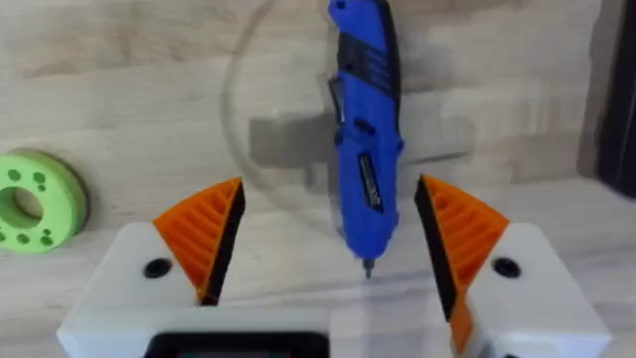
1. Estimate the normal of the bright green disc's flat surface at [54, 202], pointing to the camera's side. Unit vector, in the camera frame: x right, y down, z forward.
[0.01, 0.31, -0.95]
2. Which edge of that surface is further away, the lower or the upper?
The lower edge.
